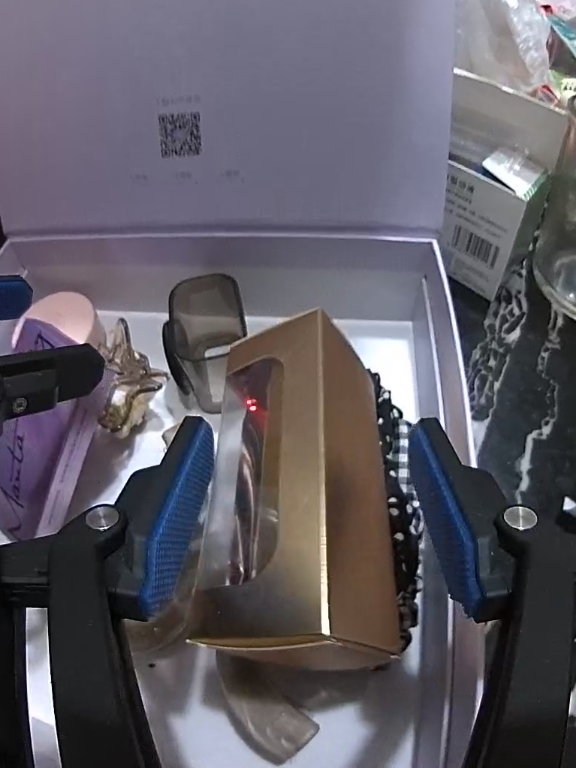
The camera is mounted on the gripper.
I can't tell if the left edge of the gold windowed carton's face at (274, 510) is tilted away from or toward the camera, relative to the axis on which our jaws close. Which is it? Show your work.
Normal (right, down, forward): [-0.47, -0.57, -0.67]
Line between the fingertips: [1.00, 0.01, -0.05]
Result: Away
